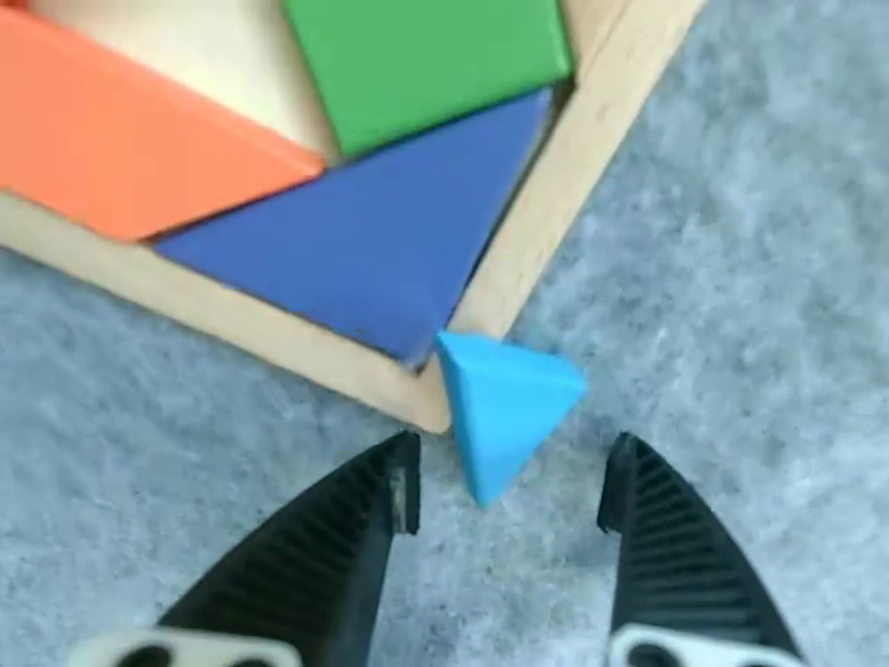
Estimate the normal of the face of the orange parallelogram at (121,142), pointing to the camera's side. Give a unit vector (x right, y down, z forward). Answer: x=-0.06, y=0.37, z=-0.93
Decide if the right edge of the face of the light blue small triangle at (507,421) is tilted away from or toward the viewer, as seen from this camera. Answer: Away from the viewer
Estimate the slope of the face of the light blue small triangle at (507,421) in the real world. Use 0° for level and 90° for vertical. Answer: 23 degrees
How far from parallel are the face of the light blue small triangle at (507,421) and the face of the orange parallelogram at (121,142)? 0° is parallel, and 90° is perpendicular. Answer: 24 degrees
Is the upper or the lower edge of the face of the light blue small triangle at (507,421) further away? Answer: The lower edge
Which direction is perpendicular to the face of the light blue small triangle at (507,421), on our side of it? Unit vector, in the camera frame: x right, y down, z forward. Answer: x=0.32, y=0.51, z=-0.80
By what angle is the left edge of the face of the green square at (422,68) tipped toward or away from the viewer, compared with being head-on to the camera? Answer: 4 degrees away from the viewer
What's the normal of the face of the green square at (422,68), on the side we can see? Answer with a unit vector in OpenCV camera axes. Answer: x=-0.04, y=0.43, z=-0.90
